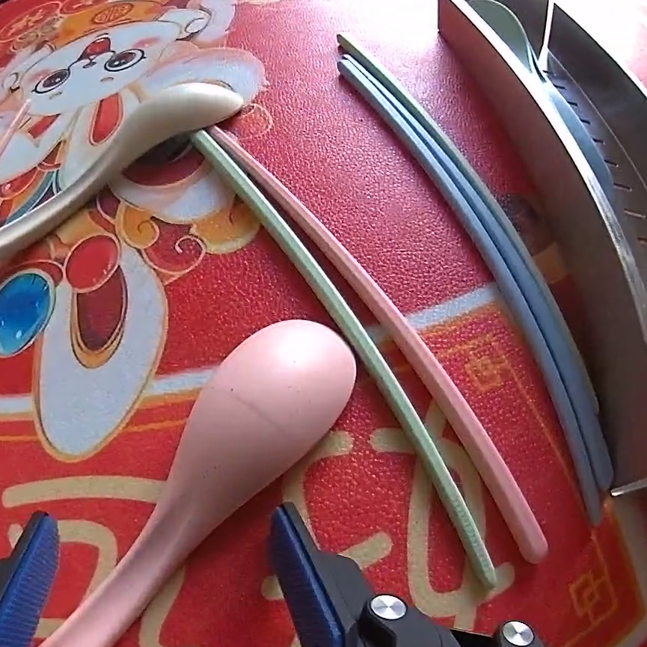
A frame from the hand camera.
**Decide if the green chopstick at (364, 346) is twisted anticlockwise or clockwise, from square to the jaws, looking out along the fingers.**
anticlockwise

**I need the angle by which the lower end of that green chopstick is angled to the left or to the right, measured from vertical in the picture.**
to the right by 33 deg

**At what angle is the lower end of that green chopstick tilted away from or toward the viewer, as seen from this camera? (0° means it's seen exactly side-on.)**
toward the viewer by 26 deg

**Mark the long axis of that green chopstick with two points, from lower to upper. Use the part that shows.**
(492, 588) and (193, 131)

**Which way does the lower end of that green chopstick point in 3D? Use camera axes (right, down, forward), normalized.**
x=0.51, y=0.76, z=-0.39

